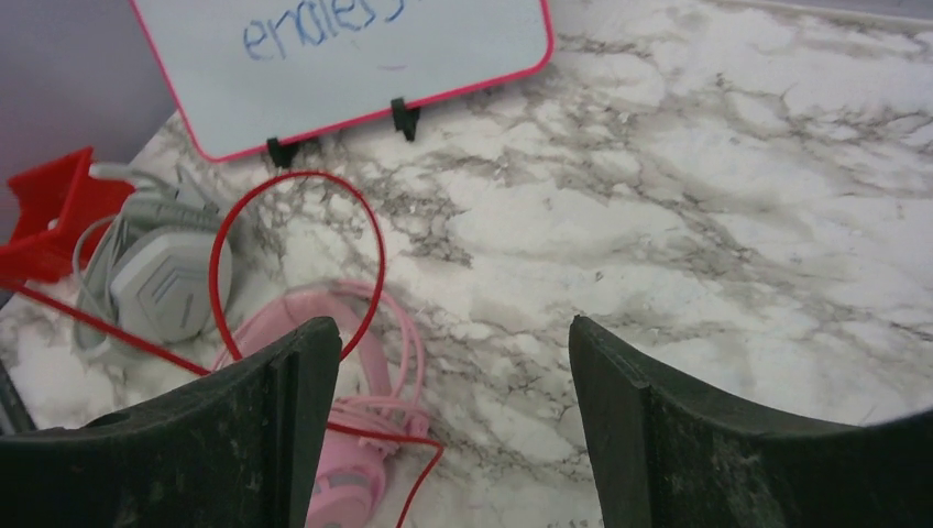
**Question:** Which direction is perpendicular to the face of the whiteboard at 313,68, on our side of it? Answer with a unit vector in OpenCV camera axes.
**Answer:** [-0.25, 0.38, -0.89]

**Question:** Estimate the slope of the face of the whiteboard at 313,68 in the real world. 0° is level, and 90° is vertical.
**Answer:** 48°.

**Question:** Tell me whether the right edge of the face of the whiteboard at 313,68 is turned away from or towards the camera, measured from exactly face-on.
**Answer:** Towards.

